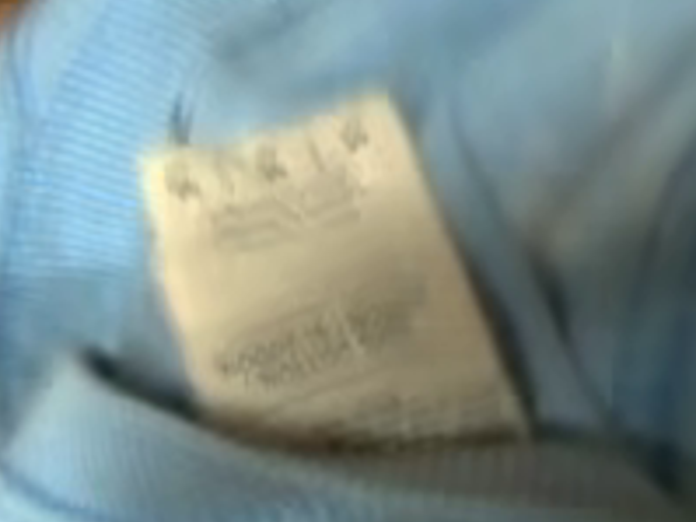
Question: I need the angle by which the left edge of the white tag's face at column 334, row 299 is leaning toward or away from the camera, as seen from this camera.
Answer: away by 12 degrees

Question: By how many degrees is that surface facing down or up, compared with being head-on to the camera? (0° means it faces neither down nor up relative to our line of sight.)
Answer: up by 12 degrees

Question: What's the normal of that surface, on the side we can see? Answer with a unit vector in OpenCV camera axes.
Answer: (-0.19, -0.24, -0.95)

